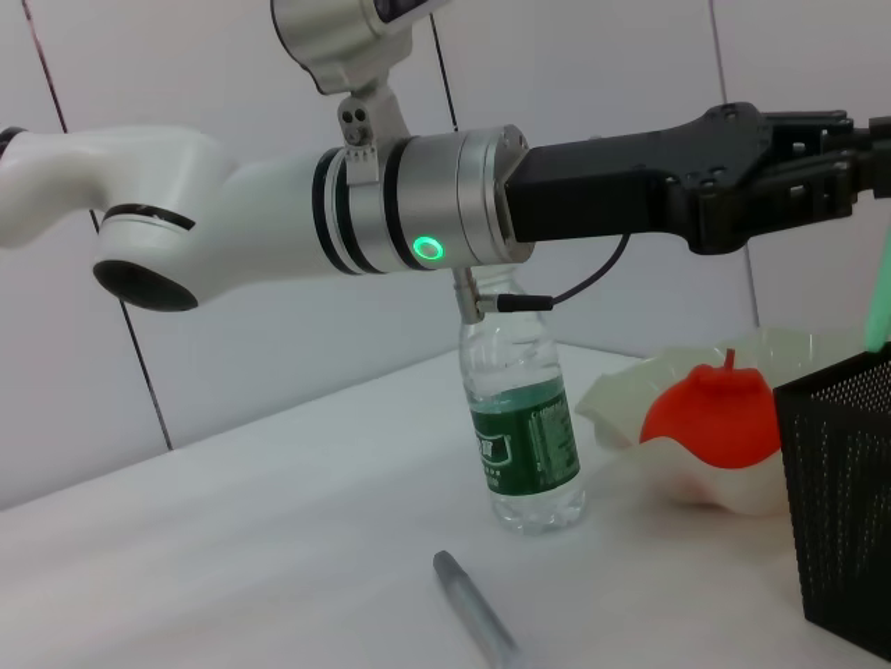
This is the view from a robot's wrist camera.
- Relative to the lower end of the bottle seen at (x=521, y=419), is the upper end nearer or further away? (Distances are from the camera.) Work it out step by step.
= Ends: upper (x=501, y=311); lower (x=543, y=532)
Axis, lower to upper (right, down, forward): (-0.19, -0.97, -0.17)
Result: Nearer.
